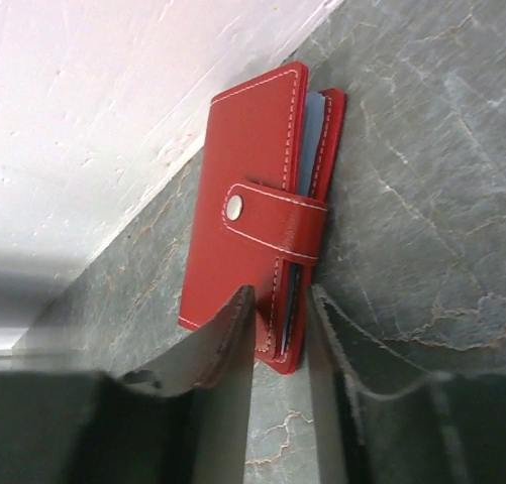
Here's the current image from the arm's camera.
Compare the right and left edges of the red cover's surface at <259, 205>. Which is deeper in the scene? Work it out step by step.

Normal (right, down, forward): [-0.80, -0.09, -0.59]
Result: Left.

